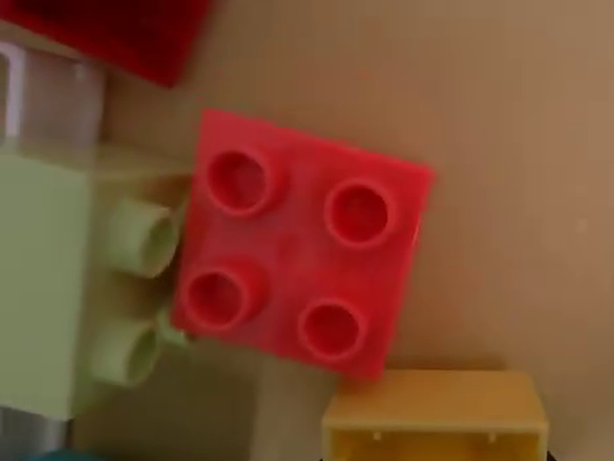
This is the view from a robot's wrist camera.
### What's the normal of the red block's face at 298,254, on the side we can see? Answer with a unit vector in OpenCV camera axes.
[-0.25, 0.08, -0.96]

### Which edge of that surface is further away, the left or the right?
The left edge

